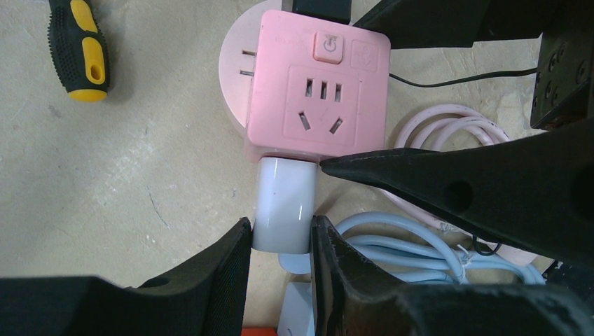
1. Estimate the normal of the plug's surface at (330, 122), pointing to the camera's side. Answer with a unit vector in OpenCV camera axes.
[0.16, -0.09, -0.98]
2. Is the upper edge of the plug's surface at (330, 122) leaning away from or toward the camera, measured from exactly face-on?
away from the camera
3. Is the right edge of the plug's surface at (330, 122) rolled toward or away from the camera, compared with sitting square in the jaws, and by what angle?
9 degrees away from the camera
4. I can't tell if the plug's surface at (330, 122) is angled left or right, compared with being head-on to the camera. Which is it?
right
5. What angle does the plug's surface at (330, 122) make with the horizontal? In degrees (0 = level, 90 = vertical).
11 degrees
